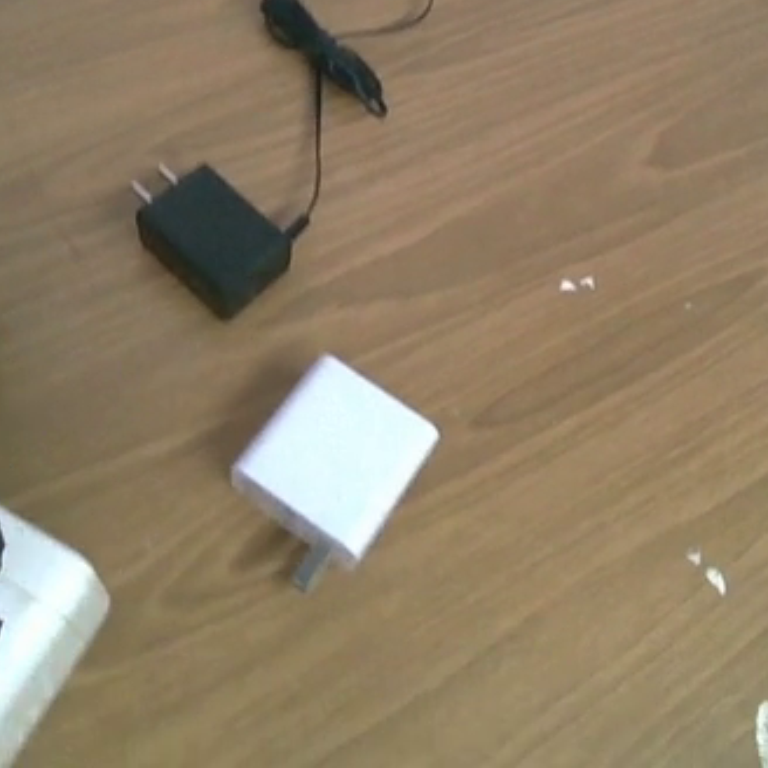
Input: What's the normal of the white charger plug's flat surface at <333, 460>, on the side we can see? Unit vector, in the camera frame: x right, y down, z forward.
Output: x=0.15, y=-0.37, z=-0.92
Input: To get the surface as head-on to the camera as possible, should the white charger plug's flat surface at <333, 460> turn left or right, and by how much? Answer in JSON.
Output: {"turn": "left", "degrees": 6}
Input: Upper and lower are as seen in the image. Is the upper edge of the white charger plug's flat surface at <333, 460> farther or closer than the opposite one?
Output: farther
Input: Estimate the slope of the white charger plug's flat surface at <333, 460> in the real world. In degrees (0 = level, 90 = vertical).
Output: 1 degree
